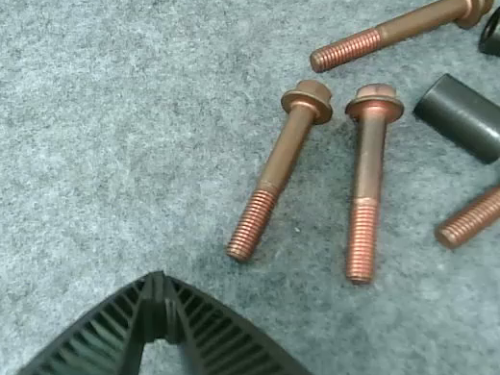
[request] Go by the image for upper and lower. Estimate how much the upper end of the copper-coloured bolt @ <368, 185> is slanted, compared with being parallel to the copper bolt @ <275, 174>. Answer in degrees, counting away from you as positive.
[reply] -5
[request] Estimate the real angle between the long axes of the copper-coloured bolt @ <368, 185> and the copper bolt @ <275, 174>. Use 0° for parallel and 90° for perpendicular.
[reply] 16°.
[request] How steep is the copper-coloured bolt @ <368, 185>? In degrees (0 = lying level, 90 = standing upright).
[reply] 5°.
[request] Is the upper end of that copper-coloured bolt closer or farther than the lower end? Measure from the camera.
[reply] Farther.
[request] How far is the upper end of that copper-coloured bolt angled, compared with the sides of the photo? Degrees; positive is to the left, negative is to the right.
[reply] -5
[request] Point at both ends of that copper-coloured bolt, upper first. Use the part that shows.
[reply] <378, 84> and <359, 283>
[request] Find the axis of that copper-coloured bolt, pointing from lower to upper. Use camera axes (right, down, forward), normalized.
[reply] x=0.15, y=-0.94, z=0.32
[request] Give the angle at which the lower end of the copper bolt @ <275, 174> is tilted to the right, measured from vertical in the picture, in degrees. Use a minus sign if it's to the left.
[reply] -26
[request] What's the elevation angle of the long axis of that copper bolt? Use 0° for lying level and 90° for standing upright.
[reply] 2°.
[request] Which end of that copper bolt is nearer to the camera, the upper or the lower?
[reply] Lower.
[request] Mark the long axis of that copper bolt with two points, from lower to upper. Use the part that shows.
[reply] <234, 259> and <319, 83>
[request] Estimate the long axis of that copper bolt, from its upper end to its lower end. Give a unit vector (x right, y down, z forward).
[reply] x=-0.41, y=0.85, z=-0.34
